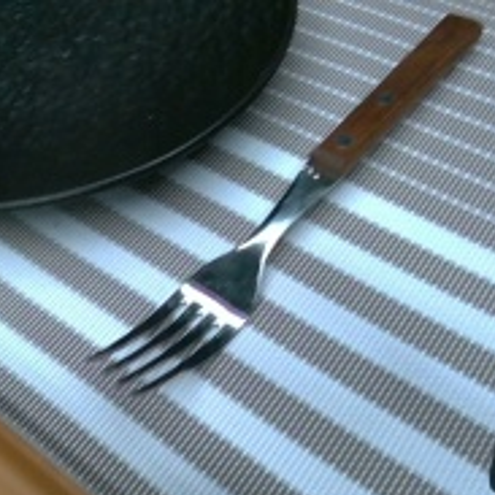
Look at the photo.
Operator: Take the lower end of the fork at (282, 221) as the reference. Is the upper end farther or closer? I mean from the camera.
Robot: Farther.
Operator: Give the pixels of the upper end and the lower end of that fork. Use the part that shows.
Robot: (466, 13) and (132, 391)
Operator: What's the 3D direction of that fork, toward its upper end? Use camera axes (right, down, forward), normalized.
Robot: [0.61, -0.69, 0.39]
